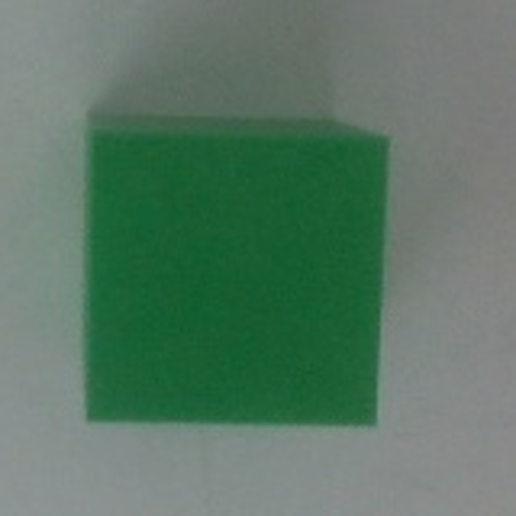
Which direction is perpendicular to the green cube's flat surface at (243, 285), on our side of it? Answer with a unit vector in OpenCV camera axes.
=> (0.13, 0.14, -0.98)
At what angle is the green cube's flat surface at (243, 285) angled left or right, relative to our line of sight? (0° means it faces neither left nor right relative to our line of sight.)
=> 7° right
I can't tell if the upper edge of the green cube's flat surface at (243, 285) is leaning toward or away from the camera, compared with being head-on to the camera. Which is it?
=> toward
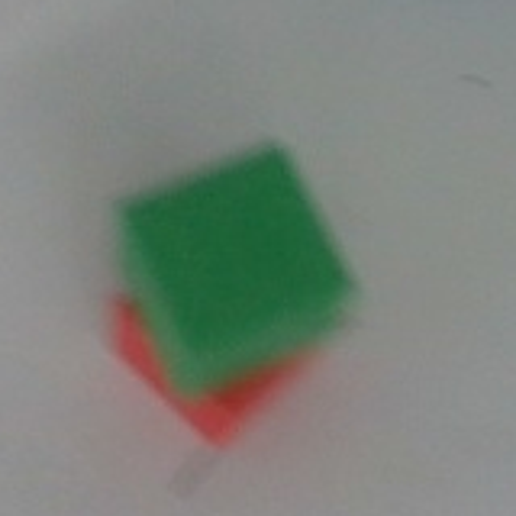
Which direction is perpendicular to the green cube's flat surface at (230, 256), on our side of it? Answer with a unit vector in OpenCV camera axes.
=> (0.10, -0.29, -0.95)
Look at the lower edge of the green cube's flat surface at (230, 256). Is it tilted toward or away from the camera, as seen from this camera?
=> toward
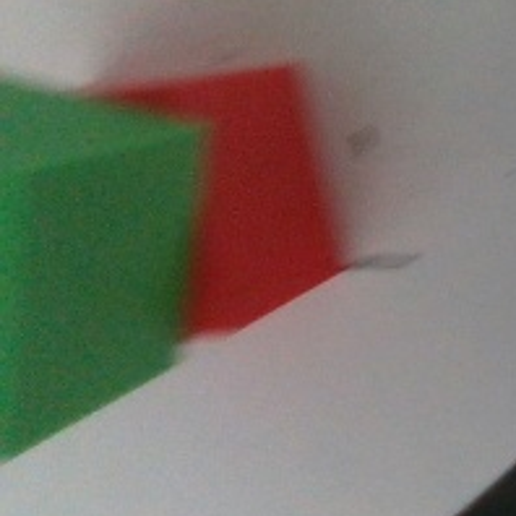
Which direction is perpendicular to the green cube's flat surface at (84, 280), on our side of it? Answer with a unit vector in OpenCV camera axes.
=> (0.87, 0.18, -0.47)
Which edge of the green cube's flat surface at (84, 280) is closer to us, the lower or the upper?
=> upper
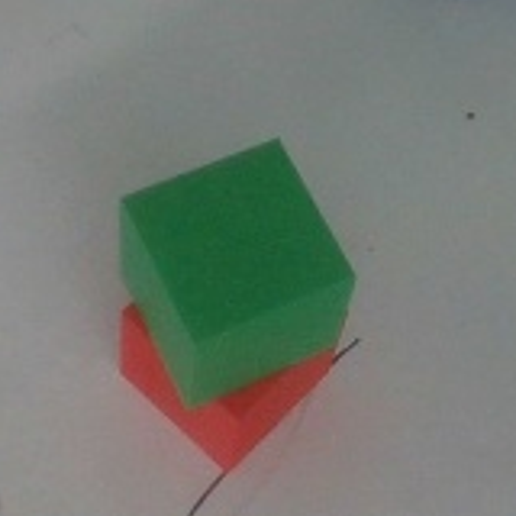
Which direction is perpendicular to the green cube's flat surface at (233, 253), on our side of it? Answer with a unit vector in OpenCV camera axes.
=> (0.07, -0.37, -0.93)
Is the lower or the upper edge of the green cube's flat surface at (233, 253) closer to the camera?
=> lower
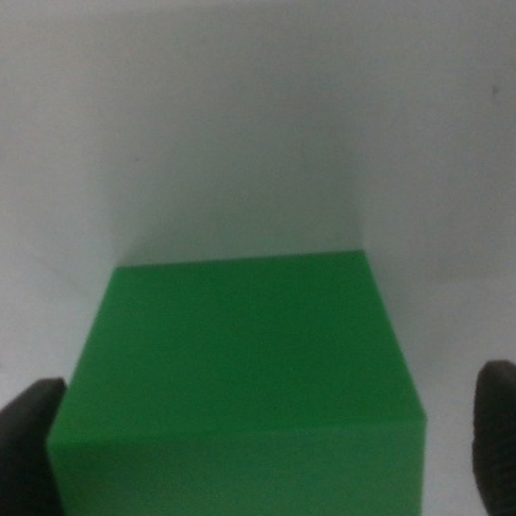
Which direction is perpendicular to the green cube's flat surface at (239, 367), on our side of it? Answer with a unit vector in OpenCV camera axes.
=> (-0.05, -0.88, -0.47)
